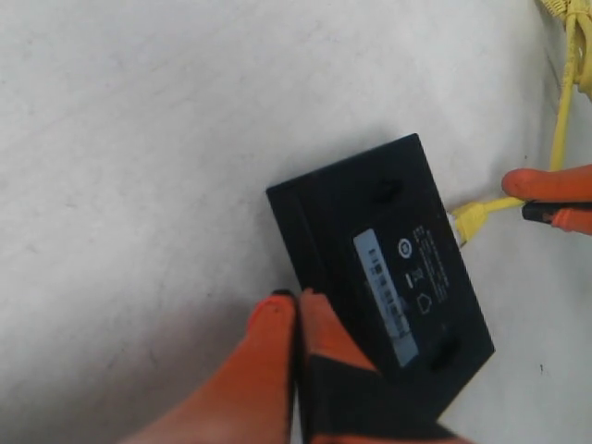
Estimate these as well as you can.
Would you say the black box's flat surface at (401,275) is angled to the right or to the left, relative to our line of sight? To the right
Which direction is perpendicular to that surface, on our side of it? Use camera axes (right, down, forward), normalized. (0.59, -0.14, -0.79)
